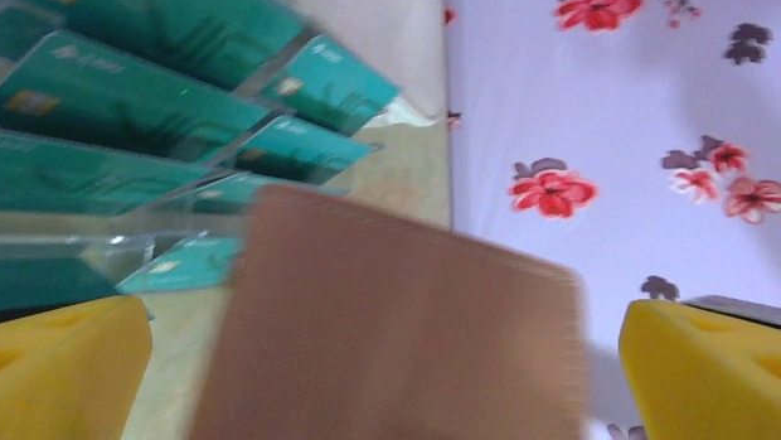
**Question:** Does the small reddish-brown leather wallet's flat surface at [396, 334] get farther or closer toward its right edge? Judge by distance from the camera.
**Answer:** farther

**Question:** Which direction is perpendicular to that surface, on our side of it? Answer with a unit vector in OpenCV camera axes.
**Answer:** [0.29, -0.08, -0.95]

